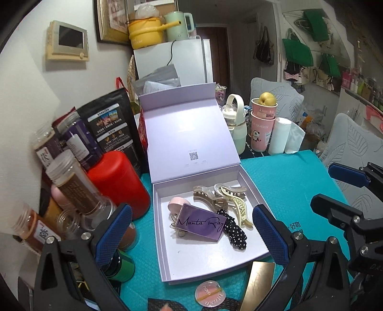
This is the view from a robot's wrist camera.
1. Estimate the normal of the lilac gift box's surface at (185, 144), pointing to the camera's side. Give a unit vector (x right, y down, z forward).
(0.01, -0.38, -0.93)
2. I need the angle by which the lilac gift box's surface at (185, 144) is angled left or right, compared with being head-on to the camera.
Left by 2°.
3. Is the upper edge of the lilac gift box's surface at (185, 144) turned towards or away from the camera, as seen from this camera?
Away from the camera.
